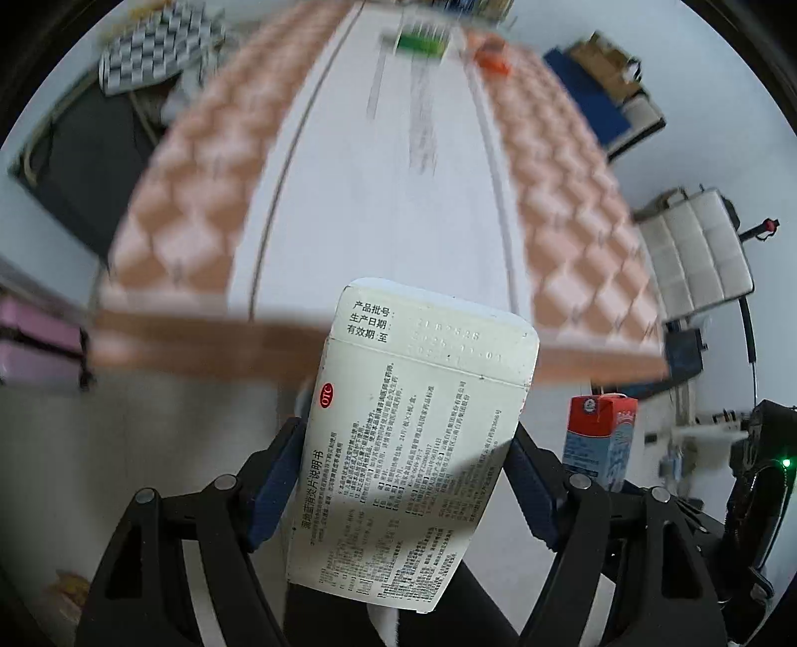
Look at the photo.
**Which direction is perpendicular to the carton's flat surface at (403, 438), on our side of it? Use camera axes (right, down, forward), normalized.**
[0.01, 0.01, -1.00]

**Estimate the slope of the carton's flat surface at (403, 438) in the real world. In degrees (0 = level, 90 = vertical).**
18°

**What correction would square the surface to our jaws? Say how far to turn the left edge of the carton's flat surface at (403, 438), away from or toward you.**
0°

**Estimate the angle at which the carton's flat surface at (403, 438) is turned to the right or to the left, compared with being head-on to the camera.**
right by 2°

